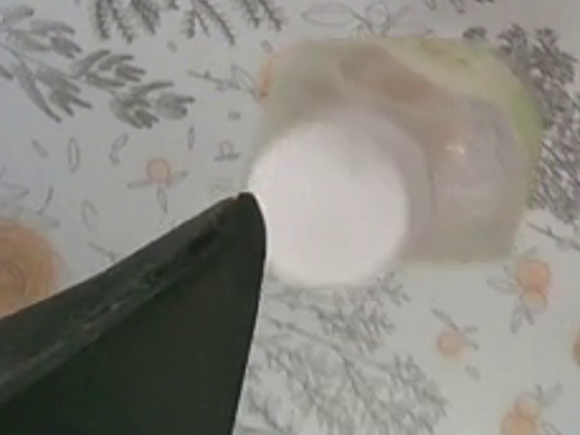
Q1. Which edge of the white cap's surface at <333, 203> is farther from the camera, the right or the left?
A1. Left

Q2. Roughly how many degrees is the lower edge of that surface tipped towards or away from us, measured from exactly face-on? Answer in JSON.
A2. {"direction": "away", "degrees": 7}

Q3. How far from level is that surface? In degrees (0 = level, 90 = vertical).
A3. 2°

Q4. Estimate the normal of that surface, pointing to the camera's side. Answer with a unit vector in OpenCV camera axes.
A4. [-0.25, 0.14, -0.96]

